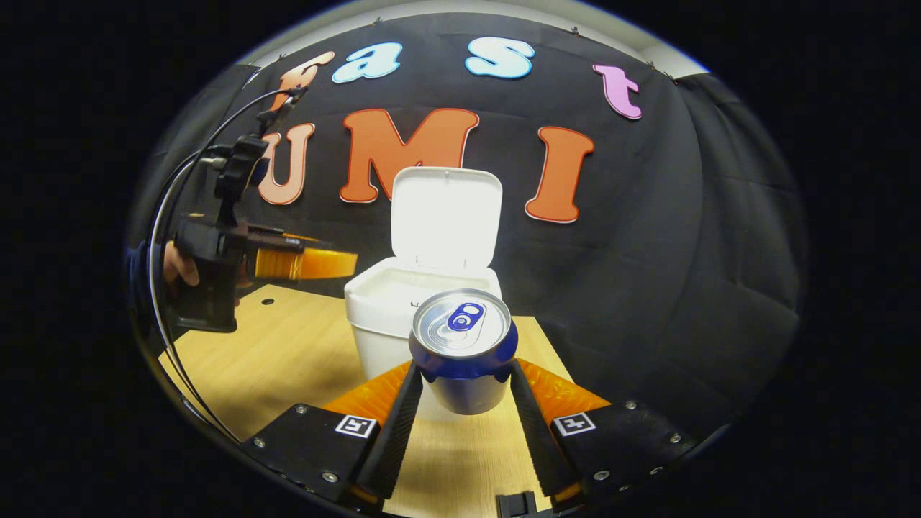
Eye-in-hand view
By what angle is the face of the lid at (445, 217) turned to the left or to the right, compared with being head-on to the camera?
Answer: 11° left
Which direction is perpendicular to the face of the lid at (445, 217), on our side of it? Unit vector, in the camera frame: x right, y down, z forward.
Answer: x=-0.13, y=0.31, z=-0.94
